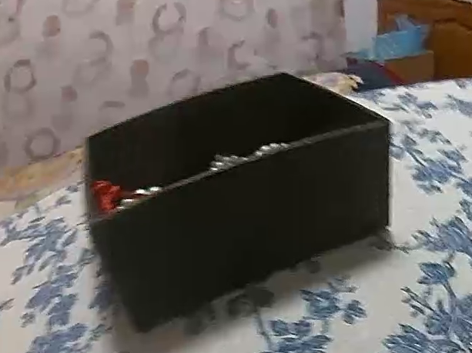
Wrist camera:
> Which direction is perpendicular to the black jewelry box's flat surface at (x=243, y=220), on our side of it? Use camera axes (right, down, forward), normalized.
(0.31, 0.37, -0.88)
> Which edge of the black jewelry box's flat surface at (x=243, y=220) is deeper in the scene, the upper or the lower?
lower
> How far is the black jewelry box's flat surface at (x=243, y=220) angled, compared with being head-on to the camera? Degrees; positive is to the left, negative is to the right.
-22
